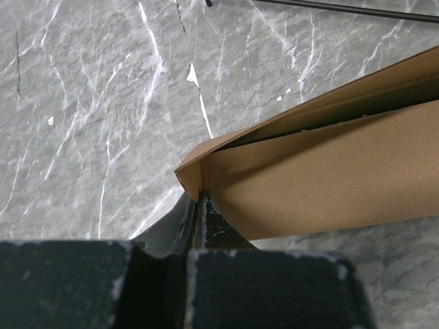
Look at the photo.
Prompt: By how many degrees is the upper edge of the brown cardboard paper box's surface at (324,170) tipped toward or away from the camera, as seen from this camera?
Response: away from the camera by 2 degrees

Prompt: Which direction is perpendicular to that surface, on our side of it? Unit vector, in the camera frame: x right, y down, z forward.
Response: [-0.22, -0.06, -0.97]

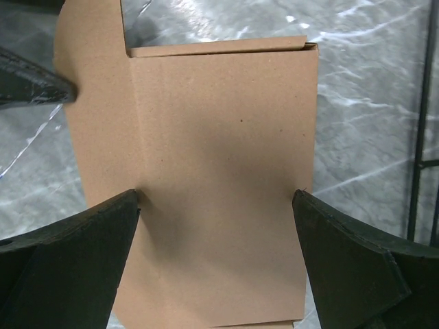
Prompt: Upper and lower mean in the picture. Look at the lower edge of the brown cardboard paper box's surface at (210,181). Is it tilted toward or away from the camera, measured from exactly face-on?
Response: away from the camera

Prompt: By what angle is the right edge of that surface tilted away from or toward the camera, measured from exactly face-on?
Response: toward the camera by 2 degrees

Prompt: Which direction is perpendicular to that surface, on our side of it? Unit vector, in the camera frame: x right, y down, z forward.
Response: [0.00, 0.31, -0.95]

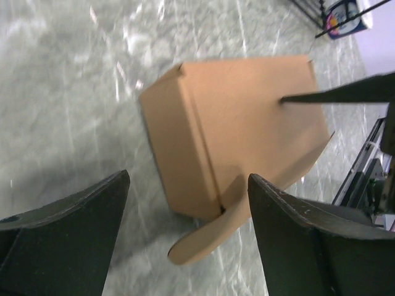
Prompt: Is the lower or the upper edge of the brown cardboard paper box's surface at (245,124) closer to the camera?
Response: the lower edge

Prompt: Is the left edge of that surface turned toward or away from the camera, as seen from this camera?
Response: toward the camera

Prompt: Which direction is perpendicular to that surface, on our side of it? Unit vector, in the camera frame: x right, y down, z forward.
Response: [0.64, -0.11, -0.76]

